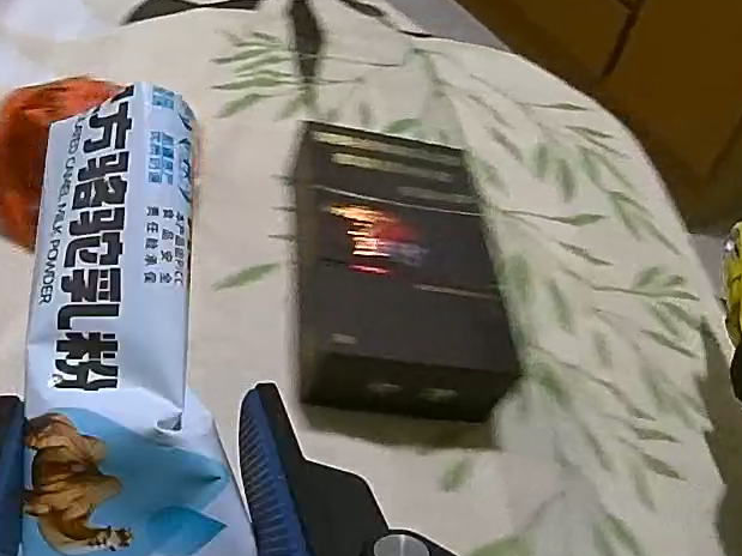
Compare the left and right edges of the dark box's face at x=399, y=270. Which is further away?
Right
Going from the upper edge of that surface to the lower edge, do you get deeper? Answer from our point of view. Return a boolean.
False
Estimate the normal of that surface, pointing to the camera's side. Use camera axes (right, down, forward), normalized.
x=0.31, y=-0.66, z=-0.69
